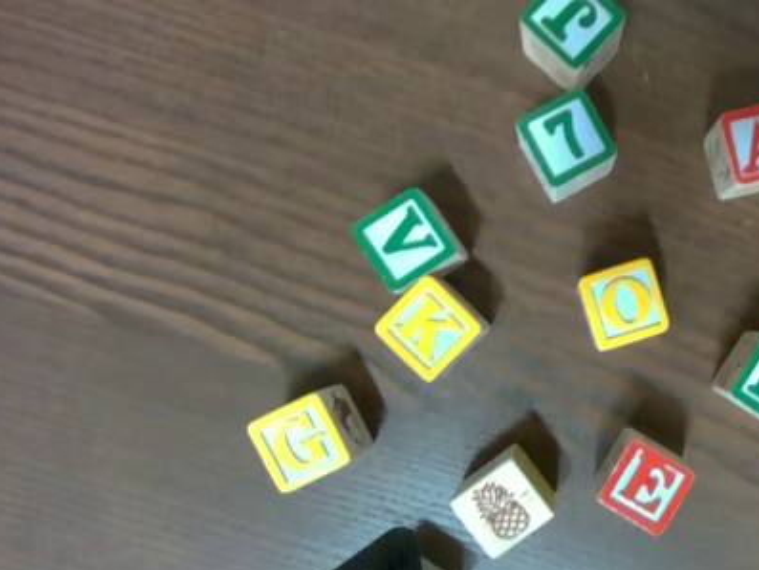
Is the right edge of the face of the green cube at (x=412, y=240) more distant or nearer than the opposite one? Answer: nearer
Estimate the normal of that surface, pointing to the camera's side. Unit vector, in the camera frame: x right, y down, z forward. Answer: (-0.27, -0.05, -0.96)
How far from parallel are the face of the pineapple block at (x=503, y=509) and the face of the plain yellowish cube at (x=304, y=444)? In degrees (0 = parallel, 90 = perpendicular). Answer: 1°
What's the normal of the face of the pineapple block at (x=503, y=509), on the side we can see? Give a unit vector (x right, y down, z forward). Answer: (-0.27, -0.05, -0.96)
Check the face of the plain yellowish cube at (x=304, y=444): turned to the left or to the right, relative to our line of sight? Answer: left
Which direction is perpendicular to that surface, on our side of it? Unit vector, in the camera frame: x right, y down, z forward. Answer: (-0.26, -0.05, -0.96)
